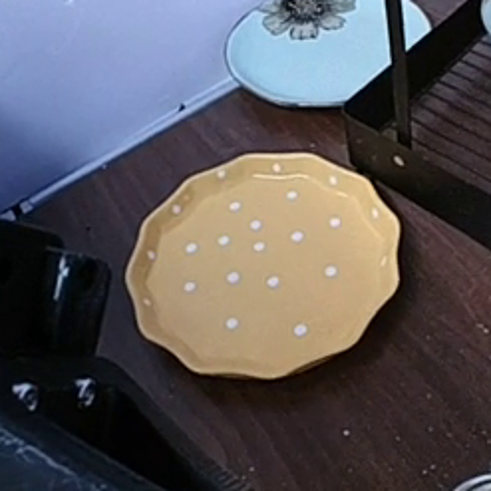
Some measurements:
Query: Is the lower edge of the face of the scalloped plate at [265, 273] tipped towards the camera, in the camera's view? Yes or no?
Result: Yes
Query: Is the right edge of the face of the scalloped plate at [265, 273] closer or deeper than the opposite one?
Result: Closer
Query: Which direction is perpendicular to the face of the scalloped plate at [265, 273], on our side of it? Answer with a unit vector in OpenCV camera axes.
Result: (-0.19, -0.60, -0.77)
